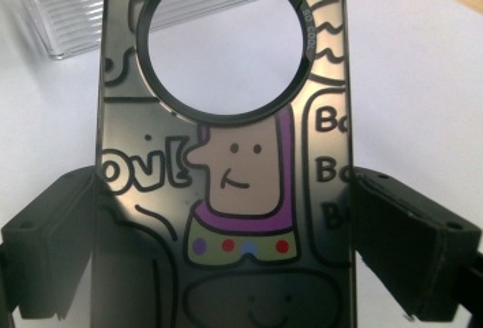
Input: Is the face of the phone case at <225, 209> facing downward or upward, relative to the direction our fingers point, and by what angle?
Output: 22° up.
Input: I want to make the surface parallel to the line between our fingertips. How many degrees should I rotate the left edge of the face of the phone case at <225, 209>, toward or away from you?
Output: Turn it 3° toward me.
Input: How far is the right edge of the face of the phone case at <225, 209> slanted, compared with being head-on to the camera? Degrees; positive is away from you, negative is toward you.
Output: 3
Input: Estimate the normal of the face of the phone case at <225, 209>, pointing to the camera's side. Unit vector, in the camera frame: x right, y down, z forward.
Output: [0.11, -0.07, -0.99]
